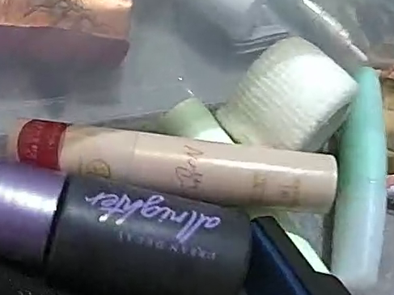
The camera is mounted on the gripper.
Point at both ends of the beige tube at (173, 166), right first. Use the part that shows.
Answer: (336, 188) and (8, 138)
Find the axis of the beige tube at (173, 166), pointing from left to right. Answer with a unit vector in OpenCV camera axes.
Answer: [0.99, 0.15, 0.03]
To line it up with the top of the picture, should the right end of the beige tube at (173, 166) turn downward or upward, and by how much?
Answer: Turn it up by 9°
